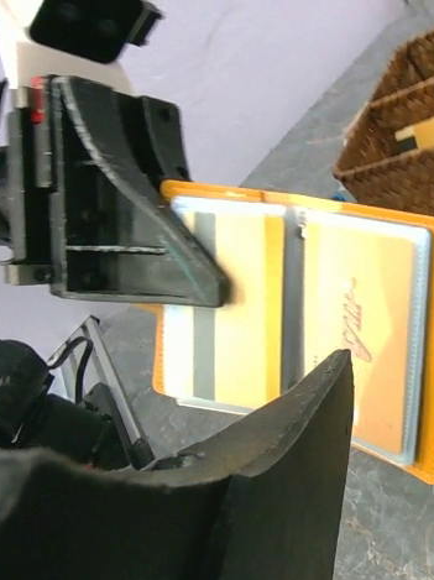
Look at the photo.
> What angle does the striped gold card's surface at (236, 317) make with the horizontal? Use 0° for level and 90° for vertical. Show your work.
Normal (right, down, forward): [-0.69, 0.07, -0.72]
Up: [-0.71, -0.58, -0.40]
Result: 42°
